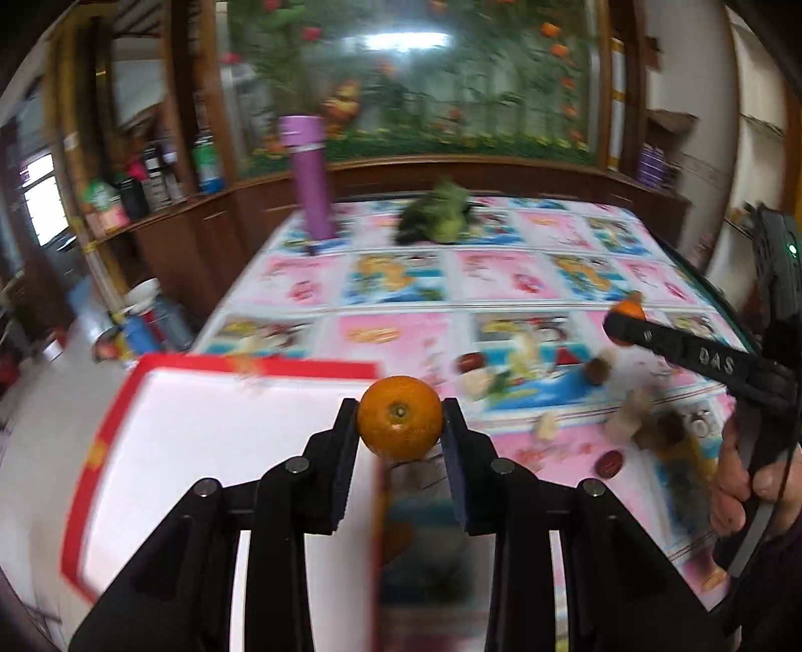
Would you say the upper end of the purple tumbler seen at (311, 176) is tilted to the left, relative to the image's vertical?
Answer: yes
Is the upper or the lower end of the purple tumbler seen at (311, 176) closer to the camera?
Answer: upper
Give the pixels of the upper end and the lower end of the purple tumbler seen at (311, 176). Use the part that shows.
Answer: (302, 112) and (322, 241)
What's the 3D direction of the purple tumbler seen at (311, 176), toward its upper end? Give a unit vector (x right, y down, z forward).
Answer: (-0.05, -0.76, -0.65)
